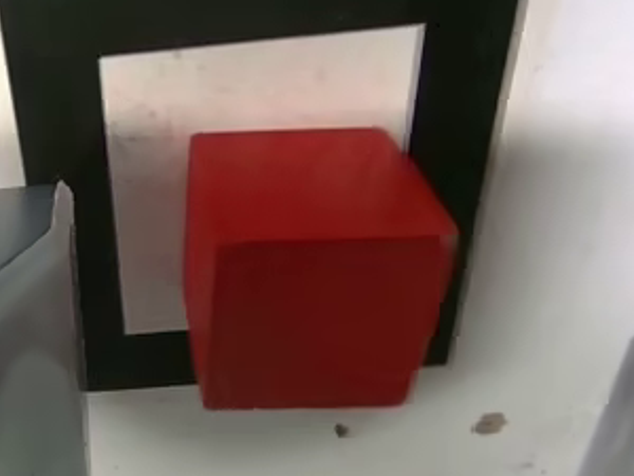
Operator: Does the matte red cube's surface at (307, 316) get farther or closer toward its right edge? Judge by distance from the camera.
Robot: Farther.
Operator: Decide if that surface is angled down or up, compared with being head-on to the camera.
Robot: Down.
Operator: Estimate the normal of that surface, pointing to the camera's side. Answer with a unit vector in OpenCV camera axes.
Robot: x=0.21, y=0.55, z=-0.81
